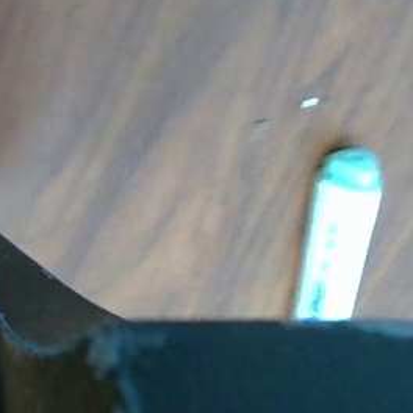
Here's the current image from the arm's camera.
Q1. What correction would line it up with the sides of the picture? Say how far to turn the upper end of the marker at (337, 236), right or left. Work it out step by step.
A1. Ends: upper (355, 148); lower (320, 326)
Result: Turn it 11° left.

